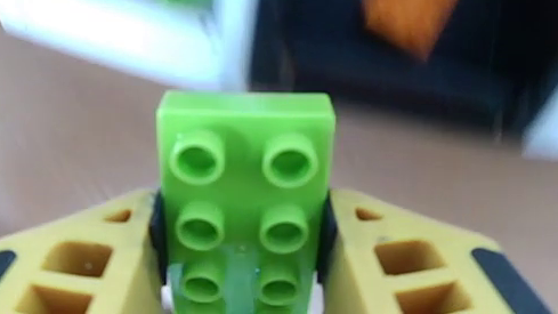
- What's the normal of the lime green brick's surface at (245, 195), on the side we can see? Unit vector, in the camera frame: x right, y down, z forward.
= [0.07, 0.45, -0.89]
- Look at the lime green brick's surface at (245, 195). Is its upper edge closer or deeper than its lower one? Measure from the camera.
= Closer
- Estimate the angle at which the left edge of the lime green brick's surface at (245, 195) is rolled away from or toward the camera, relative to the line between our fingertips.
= 1° toward
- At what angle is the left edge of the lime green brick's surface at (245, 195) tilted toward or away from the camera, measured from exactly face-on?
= 0°
